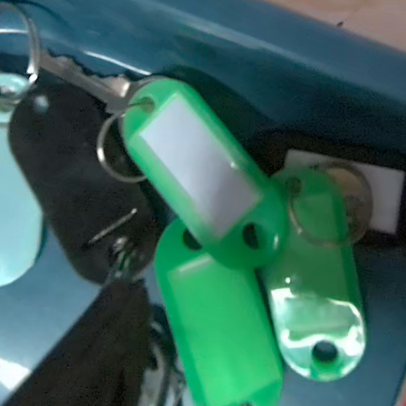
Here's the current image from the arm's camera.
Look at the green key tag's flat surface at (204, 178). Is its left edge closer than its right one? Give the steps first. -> Normal (right, down, forward): (-0.21, 0.16, -0.96)
Result: no
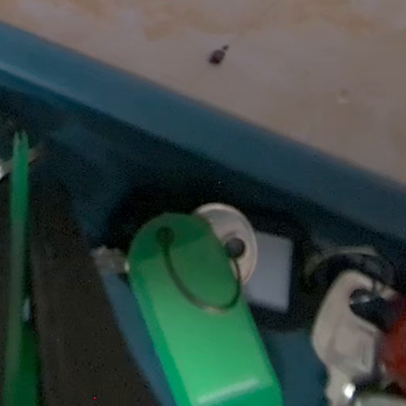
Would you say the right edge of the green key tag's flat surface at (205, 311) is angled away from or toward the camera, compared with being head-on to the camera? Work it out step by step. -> Normal (right, down, forward): (0.28, 0.18, -0.94)
Result: away
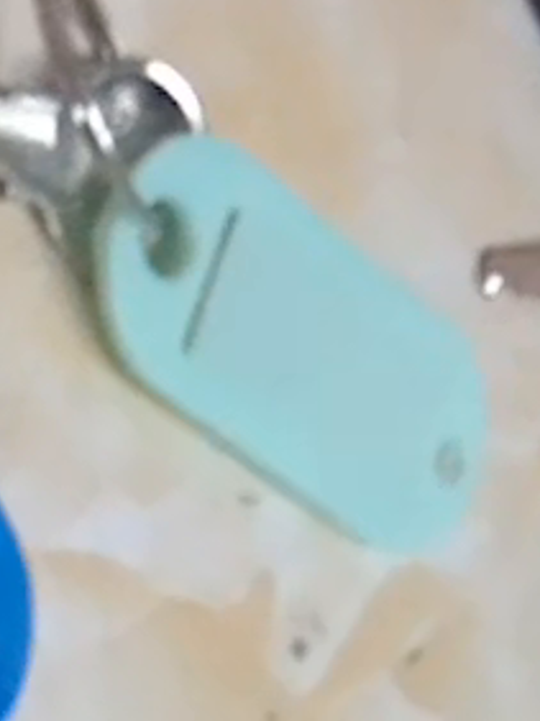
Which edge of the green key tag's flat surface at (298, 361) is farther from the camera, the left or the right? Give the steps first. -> Normal (right, down, forward): (0.75, -0.18, -0.63)
Result: right
